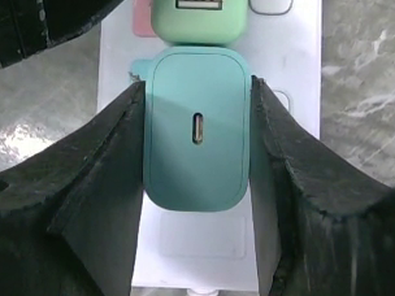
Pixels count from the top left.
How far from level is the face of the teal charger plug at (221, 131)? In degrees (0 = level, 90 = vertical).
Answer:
6°
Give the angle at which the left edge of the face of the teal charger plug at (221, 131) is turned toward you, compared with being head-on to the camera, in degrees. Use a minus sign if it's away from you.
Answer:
5
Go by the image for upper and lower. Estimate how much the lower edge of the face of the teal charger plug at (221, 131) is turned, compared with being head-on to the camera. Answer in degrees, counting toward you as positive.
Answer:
-8
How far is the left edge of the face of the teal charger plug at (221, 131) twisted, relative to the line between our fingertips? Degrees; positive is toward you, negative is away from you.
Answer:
5
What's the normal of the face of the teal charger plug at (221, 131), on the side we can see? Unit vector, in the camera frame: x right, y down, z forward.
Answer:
x=0.05, y=0.16, z=-0.99
